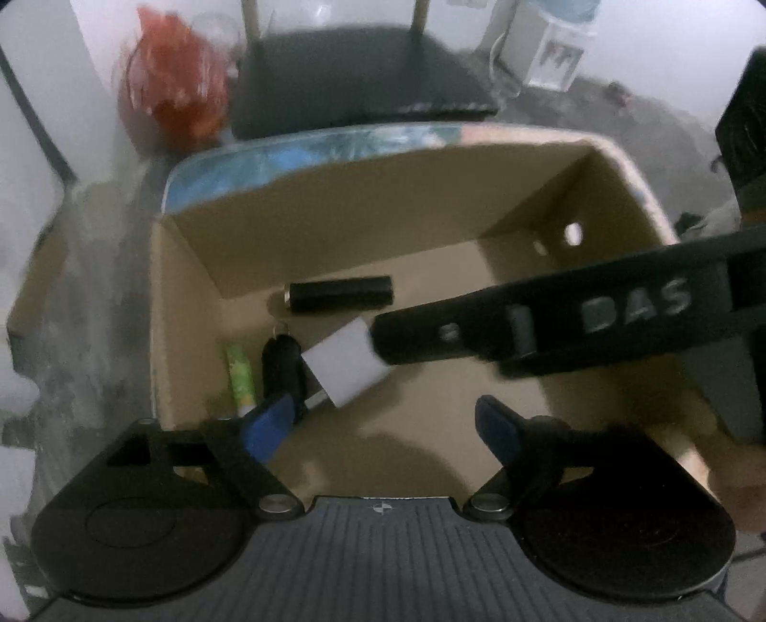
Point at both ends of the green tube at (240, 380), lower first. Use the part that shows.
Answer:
(248, 415) and (234, 344)
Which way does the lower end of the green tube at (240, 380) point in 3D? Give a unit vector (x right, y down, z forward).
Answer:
(0.30, 0.89, -0.34)
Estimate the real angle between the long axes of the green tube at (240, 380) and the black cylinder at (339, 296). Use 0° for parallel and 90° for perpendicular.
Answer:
81°
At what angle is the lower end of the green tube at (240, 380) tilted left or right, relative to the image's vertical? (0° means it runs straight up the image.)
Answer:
11° right
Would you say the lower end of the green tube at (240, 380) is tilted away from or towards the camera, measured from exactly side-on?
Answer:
Towards
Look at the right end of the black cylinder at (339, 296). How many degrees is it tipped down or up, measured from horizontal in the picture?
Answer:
6° up
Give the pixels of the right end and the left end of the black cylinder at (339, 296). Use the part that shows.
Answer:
(394, 290) and (284, 303)
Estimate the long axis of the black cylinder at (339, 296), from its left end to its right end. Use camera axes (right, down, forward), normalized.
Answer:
(0.99, -0.11, 0.11)
